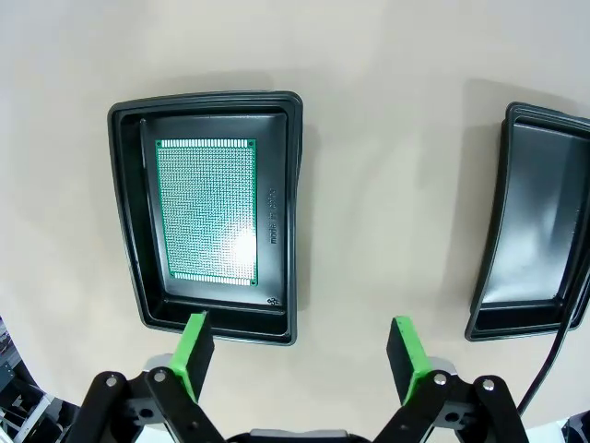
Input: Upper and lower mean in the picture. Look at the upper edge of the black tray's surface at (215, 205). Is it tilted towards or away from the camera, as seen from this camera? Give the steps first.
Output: Normal (right, down, forward): [-0.10, 0.34, -0.93]
Result: towards
